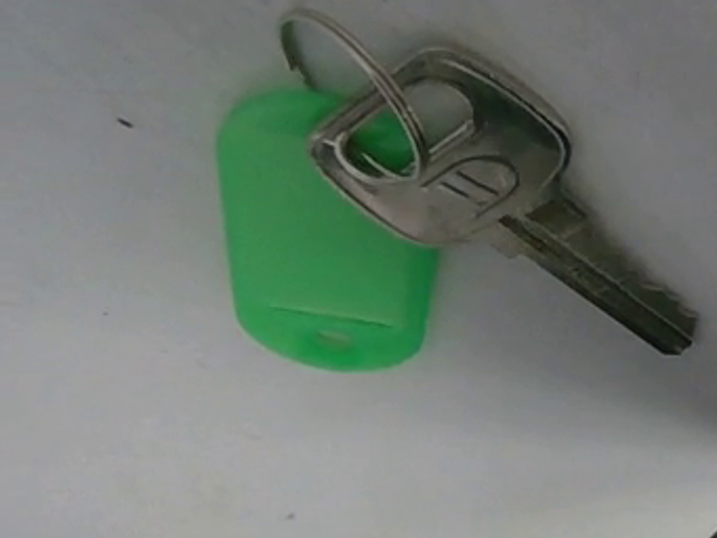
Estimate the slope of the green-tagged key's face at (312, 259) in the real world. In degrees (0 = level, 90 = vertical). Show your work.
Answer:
Normal (right, down, forward): x=-0.27, y=0.72, z=-0.64
Up: x=-0.26, y=0.74, z=-0.62
Result: 1°
